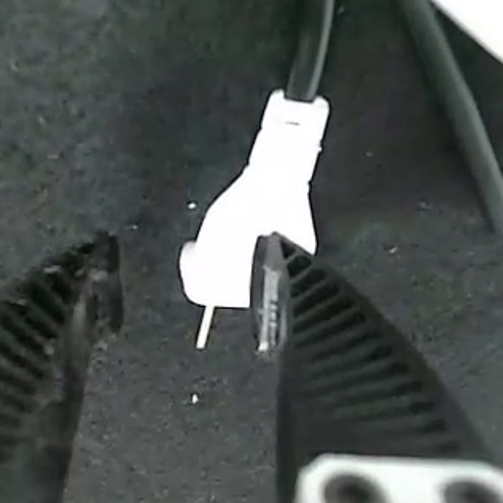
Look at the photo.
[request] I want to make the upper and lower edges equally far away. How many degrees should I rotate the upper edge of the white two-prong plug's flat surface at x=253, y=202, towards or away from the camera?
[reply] turn it 43° away from the camera
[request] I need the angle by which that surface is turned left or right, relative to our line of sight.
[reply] 9° right
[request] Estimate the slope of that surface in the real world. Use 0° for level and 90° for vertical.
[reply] 1°
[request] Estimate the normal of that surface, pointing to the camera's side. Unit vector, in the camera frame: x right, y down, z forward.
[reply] (0.11, 0.72, -0.69)
